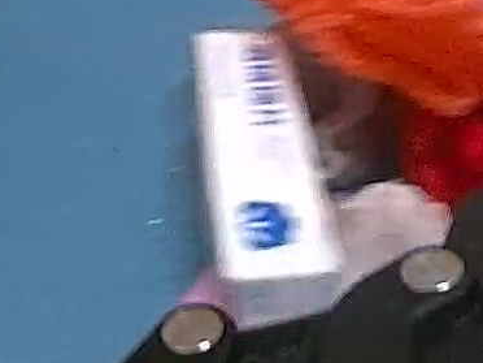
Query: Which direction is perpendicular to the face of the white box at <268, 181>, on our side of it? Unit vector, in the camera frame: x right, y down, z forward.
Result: x=0.04, y=-0.64, z=-0.77
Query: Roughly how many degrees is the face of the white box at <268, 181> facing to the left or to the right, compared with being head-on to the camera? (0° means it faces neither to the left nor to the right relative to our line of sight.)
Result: To the right by 5°.
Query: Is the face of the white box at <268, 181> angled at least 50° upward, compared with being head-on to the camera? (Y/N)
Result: N
